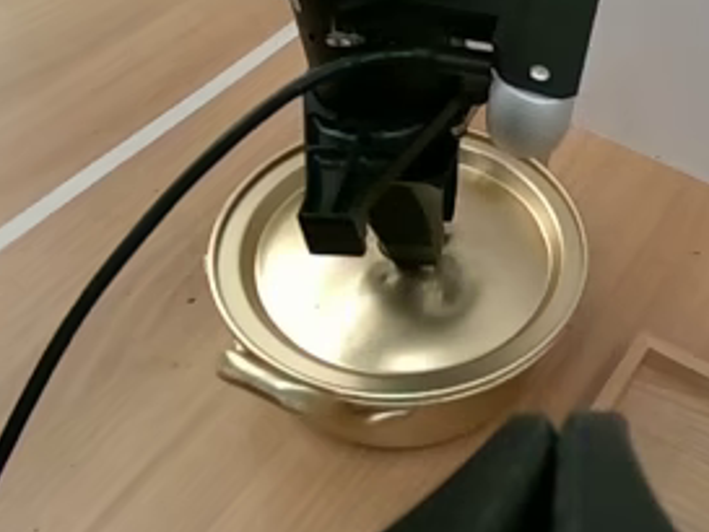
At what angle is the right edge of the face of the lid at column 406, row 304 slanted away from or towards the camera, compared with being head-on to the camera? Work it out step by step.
Normal (right, down, forward): x=-0.04, y=-0.68, z=-0.73
Result: Towards by 1 degree
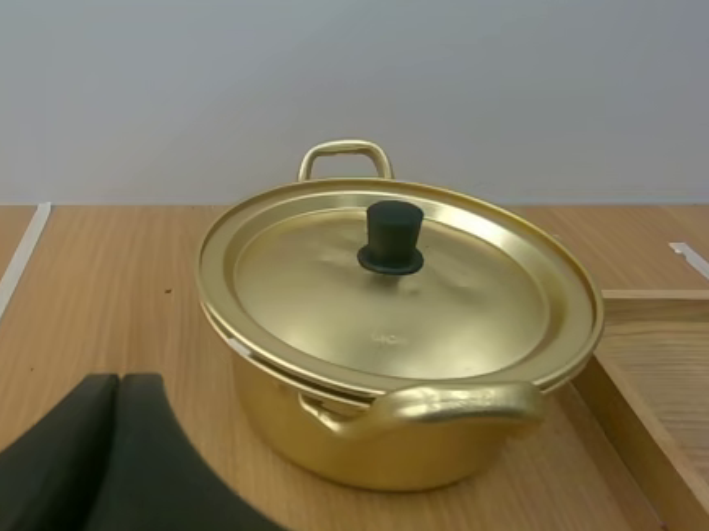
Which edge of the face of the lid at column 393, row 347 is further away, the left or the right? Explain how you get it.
Normal (right, down, forward): x=0.12, y=-0.83, z=-0.54
Result: Right
